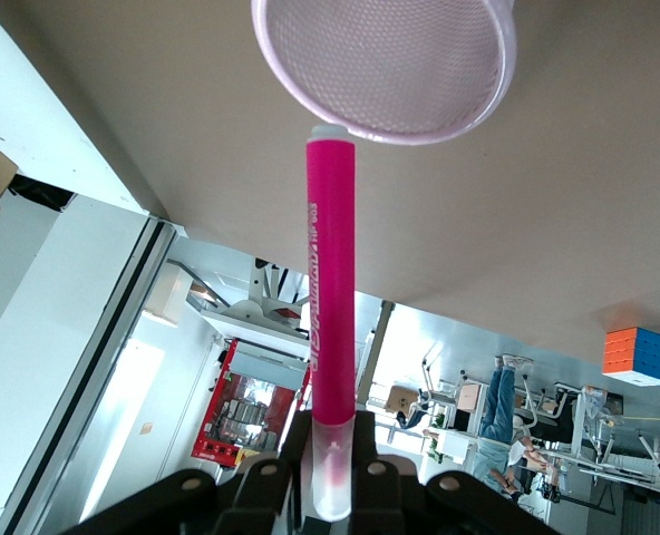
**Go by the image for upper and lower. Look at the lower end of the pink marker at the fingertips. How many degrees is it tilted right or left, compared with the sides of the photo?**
1 deg right

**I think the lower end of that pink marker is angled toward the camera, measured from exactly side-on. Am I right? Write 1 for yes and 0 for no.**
0

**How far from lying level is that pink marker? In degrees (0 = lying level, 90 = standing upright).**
60 deg

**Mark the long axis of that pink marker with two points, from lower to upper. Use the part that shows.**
334,521 and 329,126

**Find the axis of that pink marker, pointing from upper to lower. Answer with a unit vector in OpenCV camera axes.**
[0.01, 0.99, 0.10]

